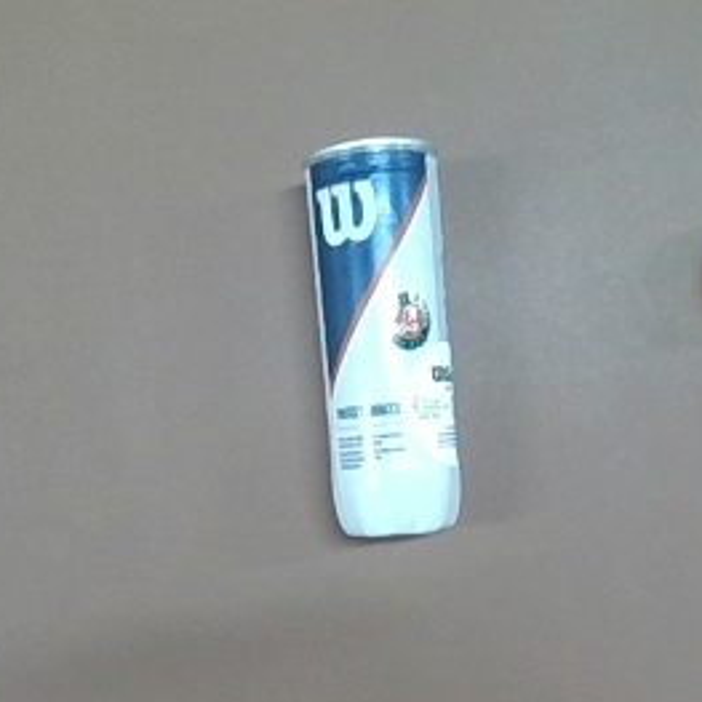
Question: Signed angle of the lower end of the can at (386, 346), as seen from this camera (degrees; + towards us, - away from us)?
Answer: 5

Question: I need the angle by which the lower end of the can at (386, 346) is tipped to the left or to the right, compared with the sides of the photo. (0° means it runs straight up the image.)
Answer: 3 degrees to the right

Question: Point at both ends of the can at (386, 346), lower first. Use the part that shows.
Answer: (395, 535) and (376, 139)

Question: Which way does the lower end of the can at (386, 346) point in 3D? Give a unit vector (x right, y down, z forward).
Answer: x=0.06, y=1.00, z=-0.08

